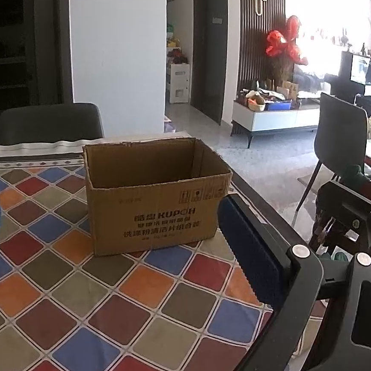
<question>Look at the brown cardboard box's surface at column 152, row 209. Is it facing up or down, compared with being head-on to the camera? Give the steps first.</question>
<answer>Normal (right, down, forward): x=0.36, y=0.56, z=-0.74
Result: down</answer>
